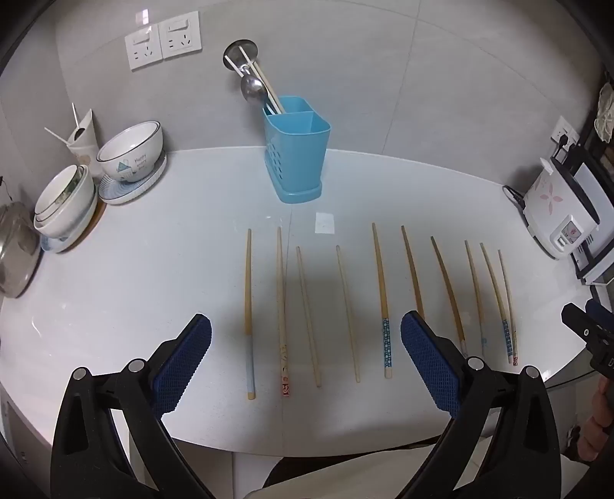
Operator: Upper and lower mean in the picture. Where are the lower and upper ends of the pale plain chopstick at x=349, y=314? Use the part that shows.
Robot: x=358, y=382 and x=337, y=245
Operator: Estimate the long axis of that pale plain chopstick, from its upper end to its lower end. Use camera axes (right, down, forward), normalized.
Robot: (0.08, 0.83, -0.55)
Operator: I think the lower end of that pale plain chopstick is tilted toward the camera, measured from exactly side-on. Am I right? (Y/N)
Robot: Y
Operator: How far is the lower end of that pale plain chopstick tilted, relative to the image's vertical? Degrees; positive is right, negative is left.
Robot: 9
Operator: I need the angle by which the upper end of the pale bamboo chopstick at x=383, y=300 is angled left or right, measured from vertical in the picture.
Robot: 6° left.
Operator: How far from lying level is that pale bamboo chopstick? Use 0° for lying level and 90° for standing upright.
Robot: 0°.
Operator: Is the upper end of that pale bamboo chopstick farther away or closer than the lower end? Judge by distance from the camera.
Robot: Farther away.
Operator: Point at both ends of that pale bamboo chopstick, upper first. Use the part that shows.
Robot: x=373, y=222 and x=388, y=378
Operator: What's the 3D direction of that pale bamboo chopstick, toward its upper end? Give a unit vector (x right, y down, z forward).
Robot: (0.04, -0.83, 0.55)
